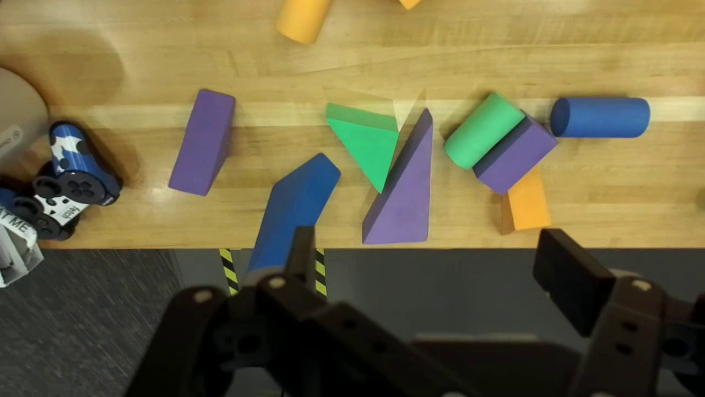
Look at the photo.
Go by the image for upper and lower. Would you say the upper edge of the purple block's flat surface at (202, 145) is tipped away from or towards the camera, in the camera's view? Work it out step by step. Normal (right, down, forward): x=0.23, y=-0.14, z=-0.96
Result: Away.
